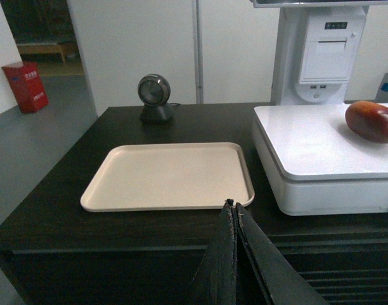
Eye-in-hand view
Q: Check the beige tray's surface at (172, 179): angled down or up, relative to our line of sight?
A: Up
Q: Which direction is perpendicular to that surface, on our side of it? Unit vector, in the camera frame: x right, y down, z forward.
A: x=-0.06, y=-0.87, z=-0.49
